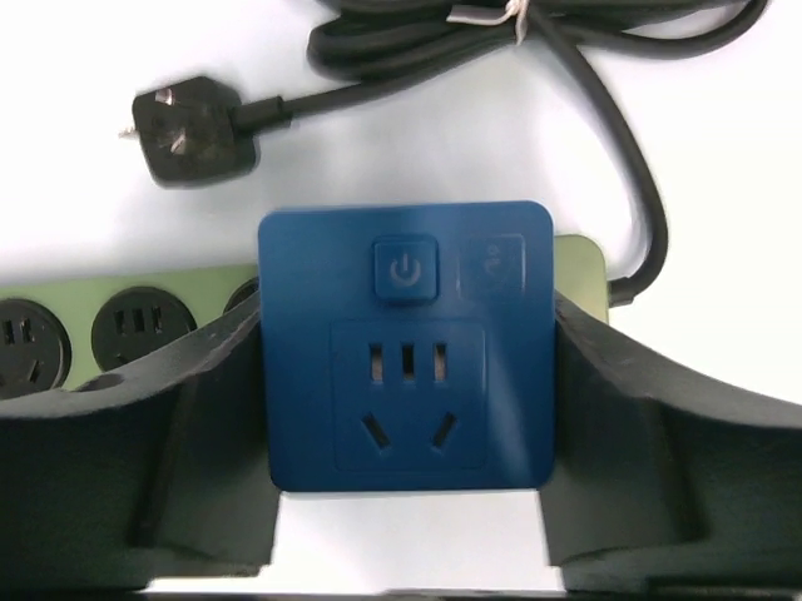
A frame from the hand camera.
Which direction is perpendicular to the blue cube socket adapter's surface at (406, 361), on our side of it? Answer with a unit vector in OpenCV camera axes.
x=-0.03, y=-0.01, z=-1.00

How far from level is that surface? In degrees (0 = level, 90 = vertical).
10 degrees.

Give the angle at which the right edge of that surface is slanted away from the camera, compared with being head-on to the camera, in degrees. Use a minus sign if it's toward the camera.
-1

